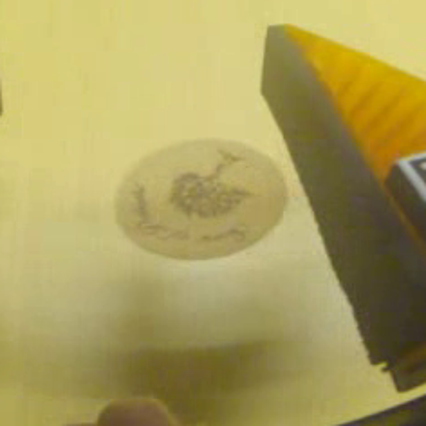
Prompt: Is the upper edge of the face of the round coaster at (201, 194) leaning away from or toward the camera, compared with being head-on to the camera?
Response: Away from the camera

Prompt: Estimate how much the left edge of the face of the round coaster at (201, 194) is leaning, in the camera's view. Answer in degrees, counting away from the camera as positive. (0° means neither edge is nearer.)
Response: 2

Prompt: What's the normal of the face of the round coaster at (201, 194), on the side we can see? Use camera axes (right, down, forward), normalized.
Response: (-0.02, -0.25, -0.97)

